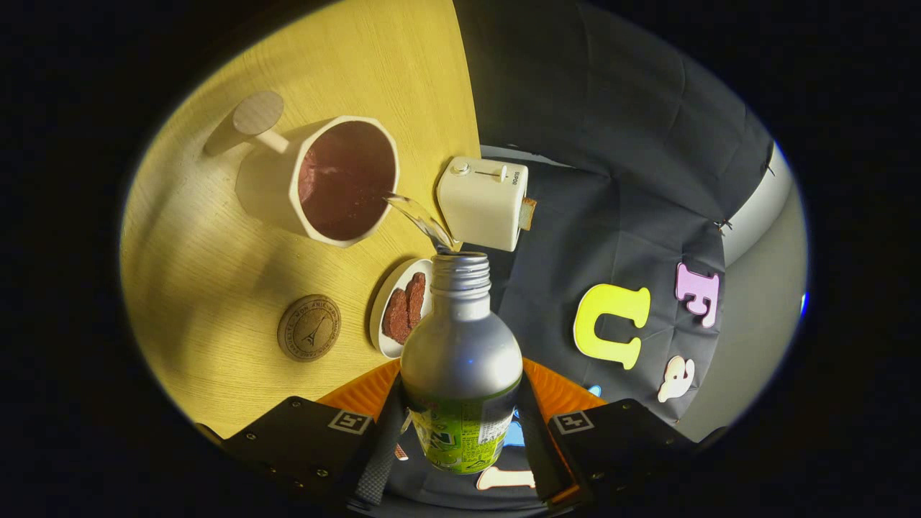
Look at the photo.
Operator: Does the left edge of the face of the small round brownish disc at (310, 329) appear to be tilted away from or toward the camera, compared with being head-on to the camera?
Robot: Toward.
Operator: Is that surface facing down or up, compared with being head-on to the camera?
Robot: Down.
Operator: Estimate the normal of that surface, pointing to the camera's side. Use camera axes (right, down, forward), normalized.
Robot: [0.95, 0.21, -0.25]
